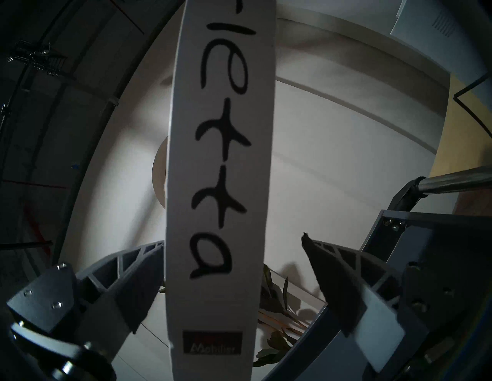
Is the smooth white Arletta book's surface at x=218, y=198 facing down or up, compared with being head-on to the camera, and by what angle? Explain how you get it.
Normal (right, down, forward): [0.11, 0.05, -0.99]
Result: down by 5 degrees

